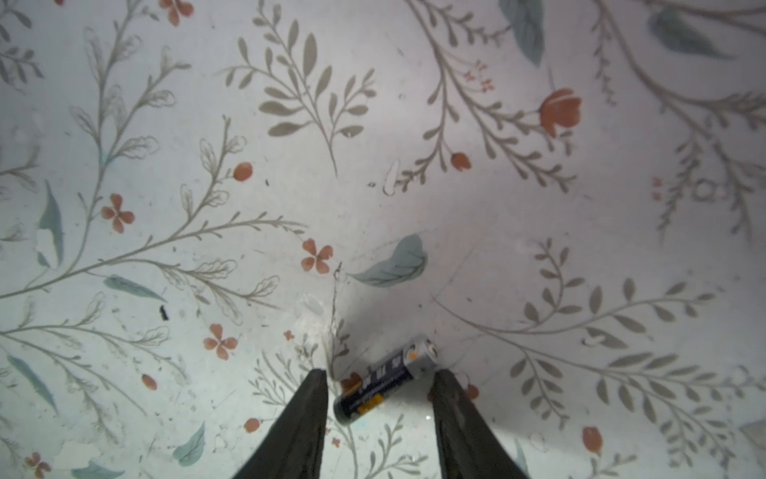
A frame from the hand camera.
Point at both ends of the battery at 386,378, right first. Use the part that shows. 433,344 and 335,416
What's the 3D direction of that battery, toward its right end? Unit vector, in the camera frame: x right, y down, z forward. x=0.77, y=-0.61, z=-0.17
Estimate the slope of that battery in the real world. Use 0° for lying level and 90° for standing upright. 3 degrees
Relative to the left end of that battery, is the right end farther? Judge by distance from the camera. no
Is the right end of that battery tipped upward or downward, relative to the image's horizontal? up
